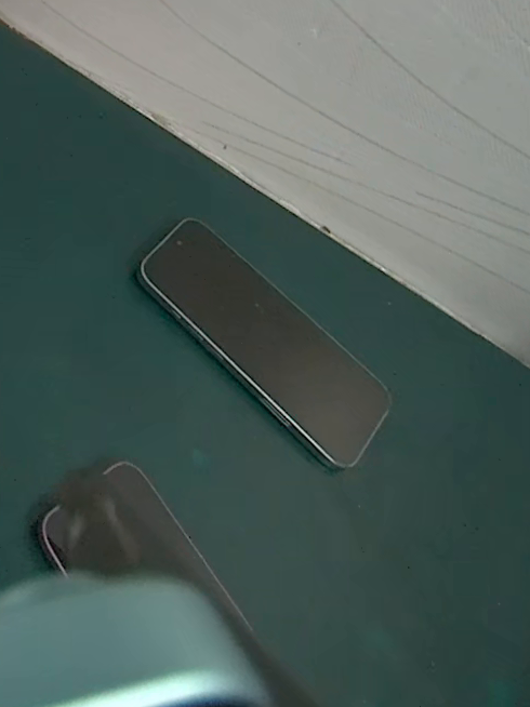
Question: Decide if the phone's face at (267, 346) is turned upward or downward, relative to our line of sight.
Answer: upward

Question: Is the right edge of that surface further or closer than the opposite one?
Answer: further

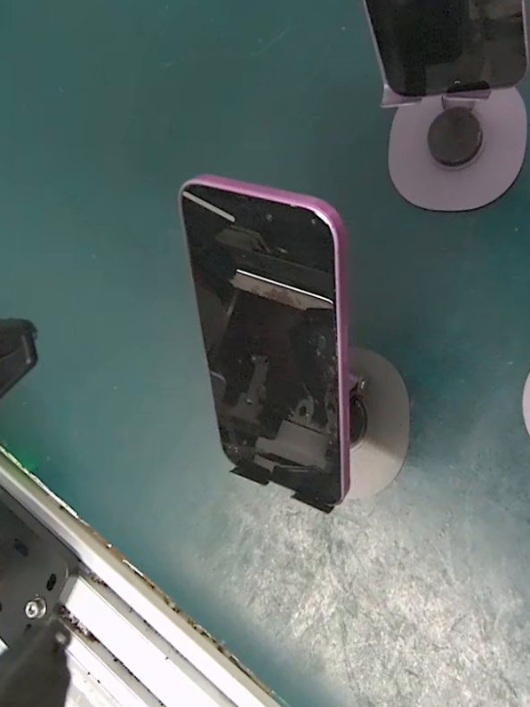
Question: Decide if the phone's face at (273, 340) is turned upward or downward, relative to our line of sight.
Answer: downward

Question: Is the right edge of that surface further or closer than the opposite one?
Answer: closer

